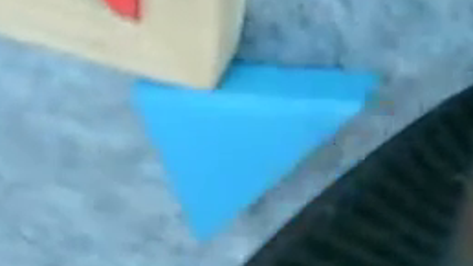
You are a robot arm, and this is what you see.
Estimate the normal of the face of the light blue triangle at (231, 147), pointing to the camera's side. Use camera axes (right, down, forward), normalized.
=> [-0.36, 0.70, -0.62]
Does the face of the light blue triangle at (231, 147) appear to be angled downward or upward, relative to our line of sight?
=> Downward
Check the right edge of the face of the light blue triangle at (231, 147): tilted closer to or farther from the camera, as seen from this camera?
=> Closer to the camera
